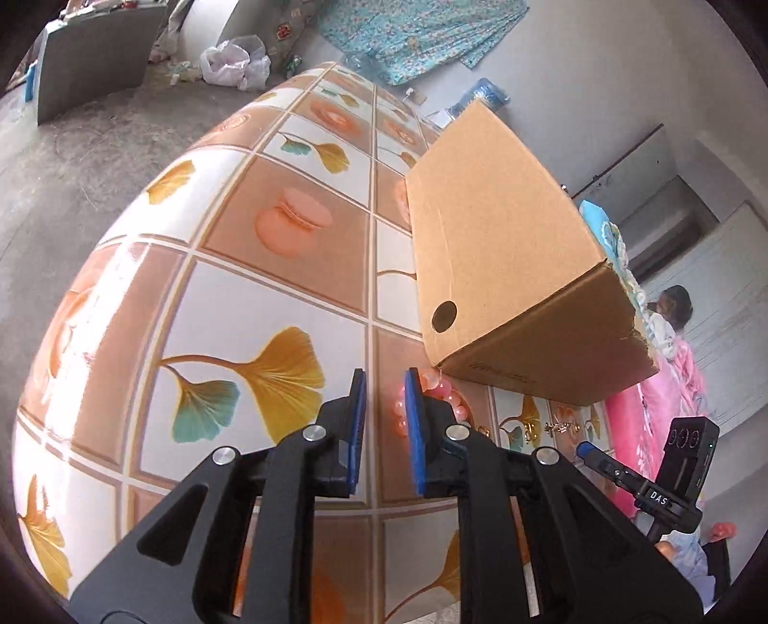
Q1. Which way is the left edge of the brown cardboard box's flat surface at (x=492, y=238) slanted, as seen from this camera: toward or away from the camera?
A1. Away from the camera.

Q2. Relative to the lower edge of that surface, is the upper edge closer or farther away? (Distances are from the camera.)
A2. Farther away.

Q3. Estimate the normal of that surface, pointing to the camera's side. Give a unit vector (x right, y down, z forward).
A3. [-0.86, -0.23, -0.46]

